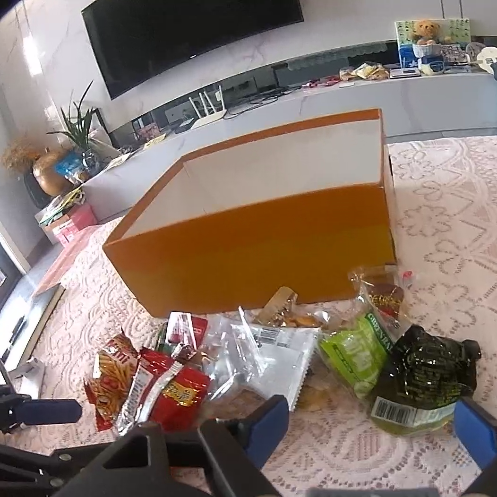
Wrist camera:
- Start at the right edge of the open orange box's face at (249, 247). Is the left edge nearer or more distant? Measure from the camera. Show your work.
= Normal (right, down, forward): [-0.27, 0.62, -0.74]
Result: more distant
